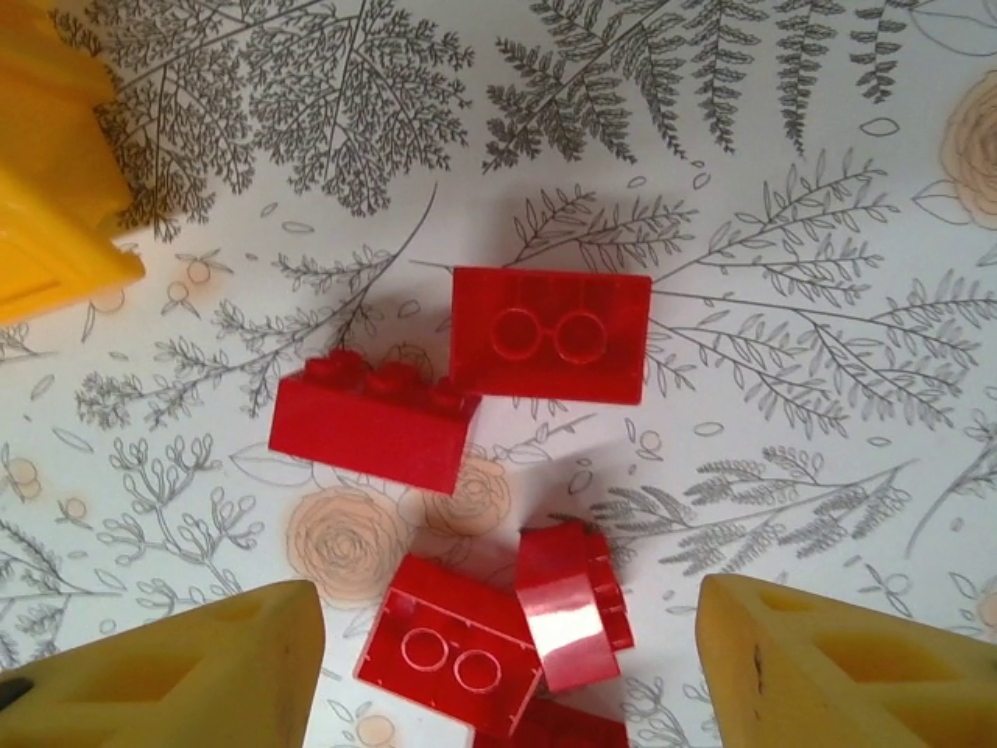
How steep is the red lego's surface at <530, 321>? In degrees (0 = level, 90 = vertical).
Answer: 3°
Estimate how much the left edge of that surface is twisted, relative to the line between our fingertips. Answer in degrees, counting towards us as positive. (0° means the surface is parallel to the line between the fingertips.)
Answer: -5
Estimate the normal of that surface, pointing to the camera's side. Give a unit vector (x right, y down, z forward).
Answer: (-0.10, 0.12, -0.99)
